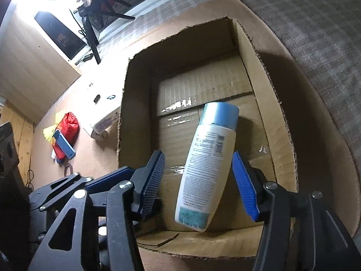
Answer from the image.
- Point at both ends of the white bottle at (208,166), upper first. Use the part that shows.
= (224,102) and (190,228)
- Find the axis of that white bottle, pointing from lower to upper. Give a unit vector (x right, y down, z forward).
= [0.29, -0.94, 0.19]
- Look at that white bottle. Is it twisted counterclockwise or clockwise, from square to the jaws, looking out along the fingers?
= CW
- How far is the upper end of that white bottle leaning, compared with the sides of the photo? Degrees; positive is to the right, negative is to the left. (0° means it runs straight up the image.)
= 15
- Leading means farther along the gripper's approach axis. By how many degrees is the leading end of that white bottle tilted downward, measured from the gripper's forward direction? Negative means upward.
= -54
